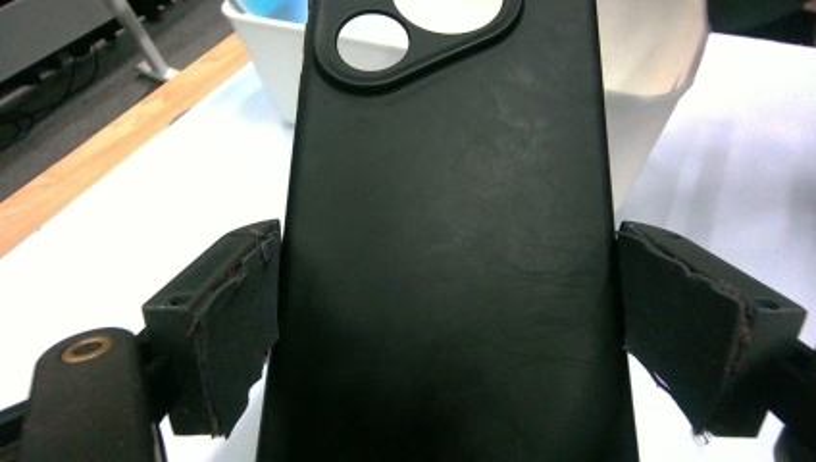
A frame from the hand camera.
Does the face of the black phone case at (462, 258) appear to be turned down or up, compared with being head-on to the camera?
Up

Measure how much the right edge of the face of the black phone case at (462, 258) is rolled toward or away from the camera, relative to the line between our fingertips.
0°

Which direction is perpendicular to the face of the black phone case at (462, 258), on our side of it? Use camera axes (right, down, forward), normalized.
x=0.01, y=-0.23, z=-0.97

